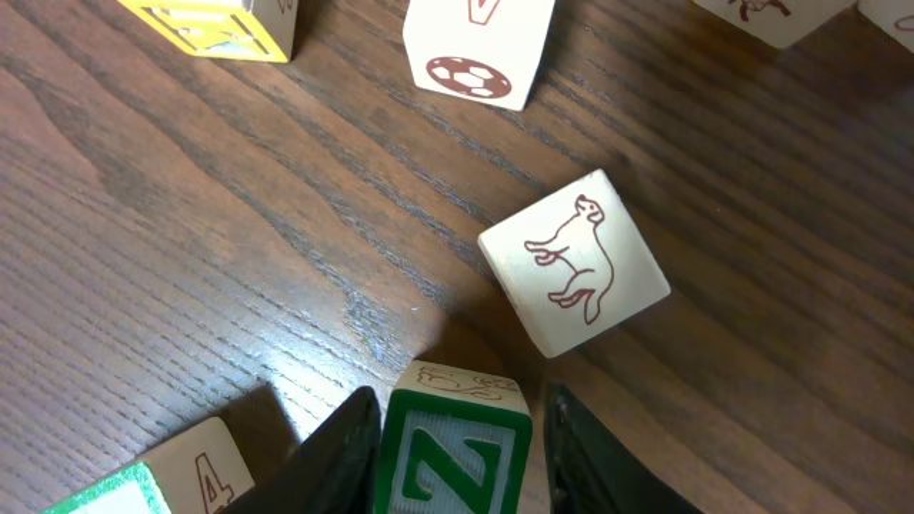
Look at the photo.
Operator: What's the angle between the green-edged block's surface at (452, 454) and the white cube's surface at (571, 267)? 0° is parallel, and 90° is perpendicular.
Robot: 5 degrees
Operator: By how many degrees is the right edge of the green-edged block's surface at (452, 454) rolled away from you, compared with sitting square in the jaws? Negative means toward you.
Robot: 0
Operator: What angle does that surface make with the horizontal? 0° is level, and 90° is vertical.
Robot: 4 degrees
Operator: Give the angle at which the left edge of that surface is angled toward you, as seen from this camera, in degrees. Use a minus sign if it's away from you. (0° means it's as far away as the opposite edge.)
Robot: 0
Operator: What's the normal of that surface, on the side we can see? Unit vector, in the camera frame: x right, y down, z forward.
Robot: (0.01, -0.09, -1.00)
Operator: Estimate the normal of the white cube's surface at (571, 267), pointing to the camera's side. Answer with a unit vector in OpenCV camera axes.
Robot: (-0.04, -0.01, -1.00)
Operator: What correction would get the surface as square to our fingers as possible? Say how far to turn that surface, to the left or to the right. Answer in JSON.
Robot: {"turn": "right", "degrees": 3}
